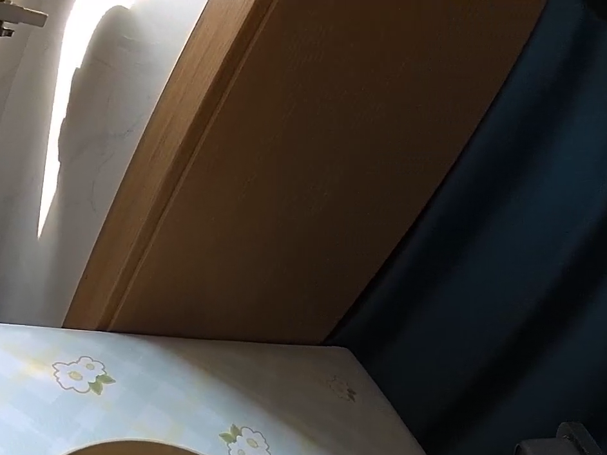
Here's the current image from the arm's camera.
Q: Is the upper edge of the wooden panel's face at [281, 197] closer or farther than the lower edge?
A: Closer.
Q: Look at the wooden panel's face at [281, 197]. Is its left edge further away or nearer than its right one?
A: Nearer.
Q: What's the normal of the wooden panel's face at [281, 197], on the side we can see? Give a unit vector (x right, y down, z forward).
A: [0.57, 0.51, -0.64]
